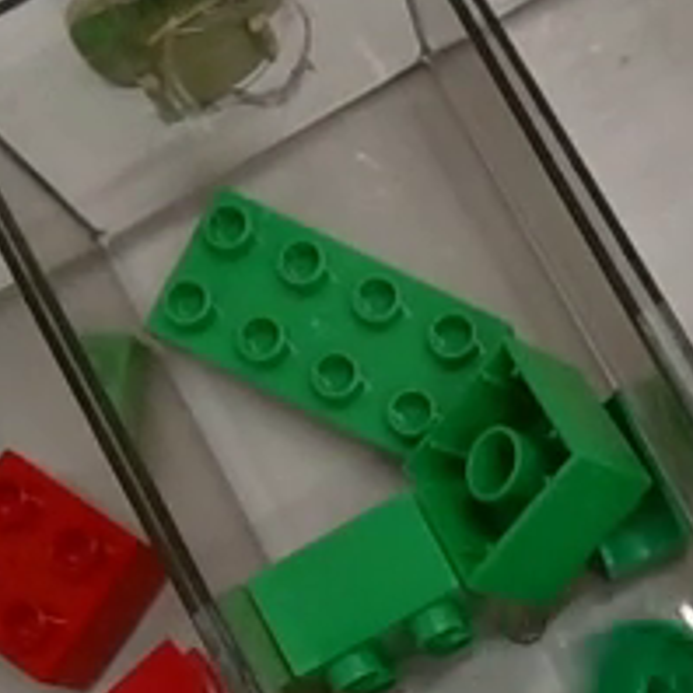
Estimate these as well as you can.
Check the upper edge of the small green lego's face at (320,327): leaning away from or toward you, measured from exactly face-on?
Away from me
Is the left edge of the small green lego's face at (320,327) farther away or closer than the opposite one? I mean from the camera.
Farther away
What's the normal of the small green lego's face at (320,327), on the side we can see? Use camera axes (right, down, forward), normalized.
[-0.31, -0.25, -0.92]
